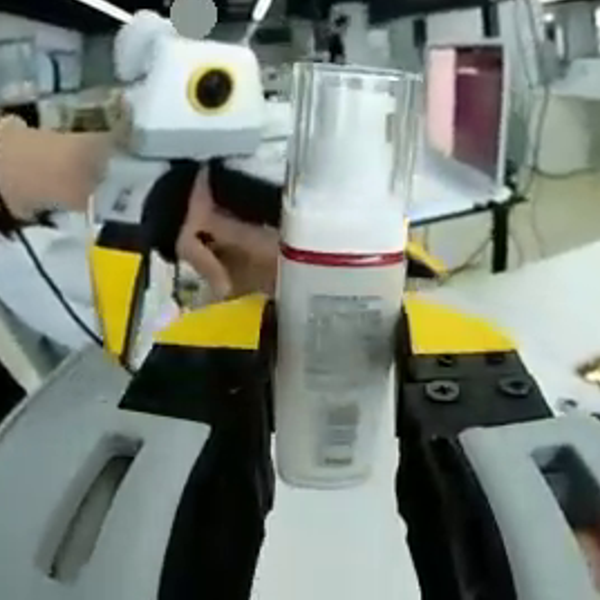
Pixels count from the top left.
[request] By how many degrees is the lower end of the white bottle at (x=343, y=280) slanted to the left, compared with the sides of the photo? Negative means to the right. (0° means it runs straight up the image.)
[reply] 4
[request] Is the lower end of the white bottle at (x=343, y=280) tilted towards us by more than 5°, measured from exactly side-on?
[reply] Nope.
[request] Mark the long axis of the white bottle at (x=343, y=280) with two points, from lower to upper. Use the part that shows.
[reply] (x=328, y=489) and (x=355, y=67)
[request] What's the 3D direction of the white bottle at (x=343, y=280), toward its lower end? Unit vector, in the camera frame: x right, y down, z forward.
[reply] x=-0.04, y=0.93, z=0.37
